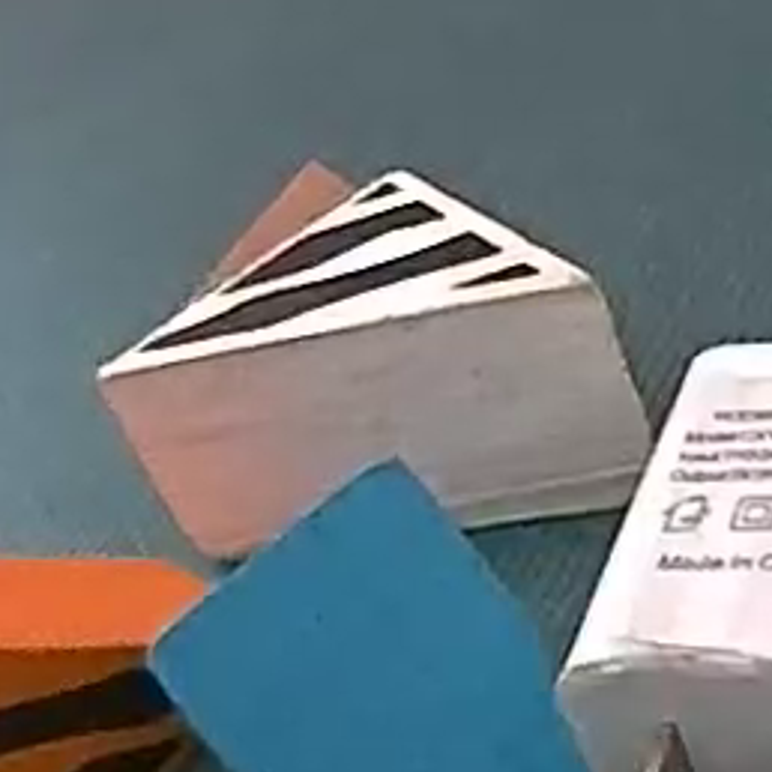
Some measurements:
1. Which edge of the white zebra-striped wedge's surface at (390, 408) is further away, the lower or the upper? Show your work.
Normal (right, down, forward): [-0.24, 0.60, -0.77]
Result: lower
